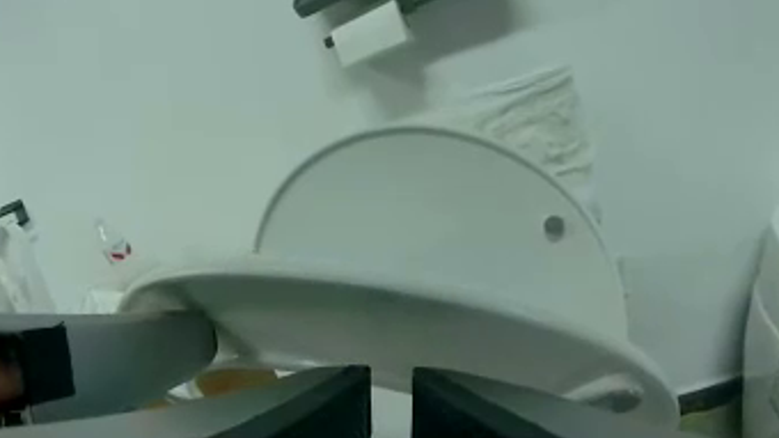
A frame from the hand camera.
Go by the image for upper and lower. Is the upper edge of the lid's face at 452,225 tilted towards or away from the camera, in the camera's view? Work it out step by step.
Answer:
Normal (right, down, forward): (-0.33, 0.26, -0.91)
Result: Towards.
